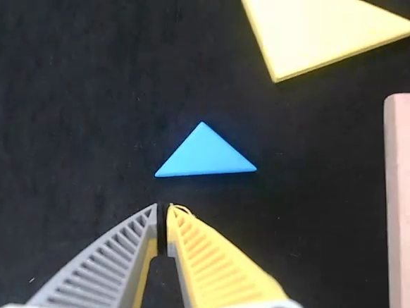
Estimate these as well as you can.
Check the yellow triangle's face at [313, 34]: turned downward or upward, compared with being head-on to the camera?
Up.
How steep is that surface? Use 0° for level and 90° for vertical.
4 degrees.
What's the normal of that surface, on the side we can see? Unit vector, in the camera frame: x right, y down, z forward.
[0.00, -0.15, -0.99]
